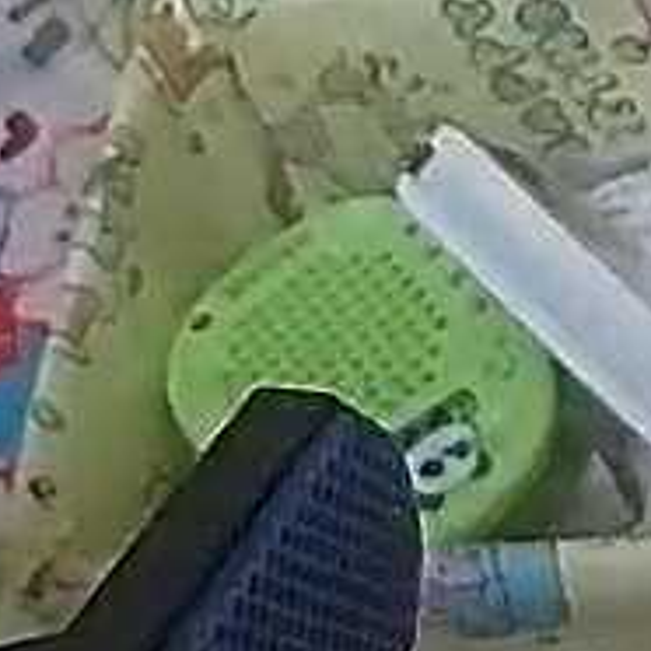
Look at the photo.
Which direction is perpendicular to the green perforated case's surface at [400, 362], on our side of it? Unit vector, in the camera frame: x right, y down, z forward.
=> (-0.39, -0.56, -0.73)
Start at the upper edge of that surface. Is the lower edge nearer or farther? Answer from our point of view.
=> Nearer
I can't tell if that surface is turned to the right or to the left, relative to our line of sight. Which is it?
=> Left
